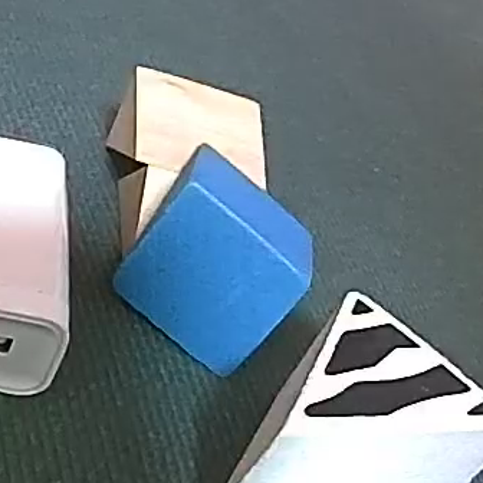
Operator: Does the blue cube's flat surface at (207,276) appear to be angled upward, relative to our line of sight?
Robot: no
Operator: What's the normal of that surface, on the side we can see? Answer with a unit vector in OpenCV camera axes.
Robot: (-0.09, 0.34, -0.93)
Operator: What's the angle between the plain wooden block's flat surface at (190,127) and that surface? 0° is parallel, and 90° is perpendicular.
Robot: 63°
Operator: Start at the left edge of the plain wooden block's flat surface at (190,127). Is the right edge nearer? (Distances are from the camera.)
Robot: no
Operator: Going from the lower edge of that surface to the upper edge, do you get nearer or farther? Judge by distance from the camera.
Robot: farther
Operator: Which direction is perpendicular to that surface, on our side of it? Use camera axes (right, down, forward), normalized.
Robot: (0.41, -0.55, -0.73)
